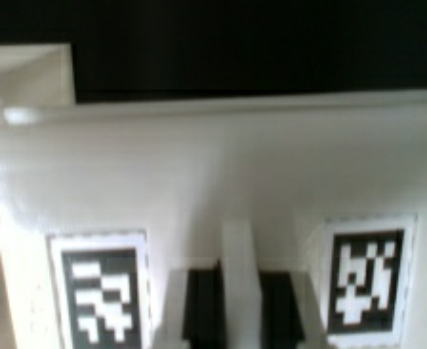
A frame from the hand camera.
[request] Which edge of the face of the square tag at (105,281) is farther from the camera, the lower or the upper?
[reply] Lower
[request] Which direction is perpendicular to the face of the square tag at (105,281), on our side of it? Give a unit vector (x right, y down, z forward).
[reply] x=0.01, y=0.39, z=-0.92
